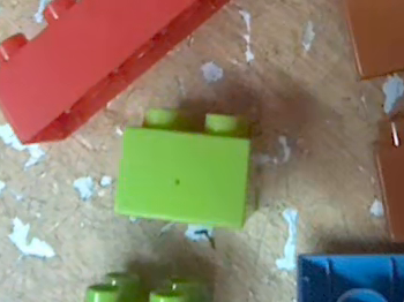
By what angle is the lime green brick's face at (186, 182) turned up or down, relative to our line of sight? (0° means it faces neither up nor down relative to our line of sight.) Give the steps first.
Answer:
Normal (right, down, forward): x=-0.18, y=0.06, z=-0.98
Result: Down by 6°.
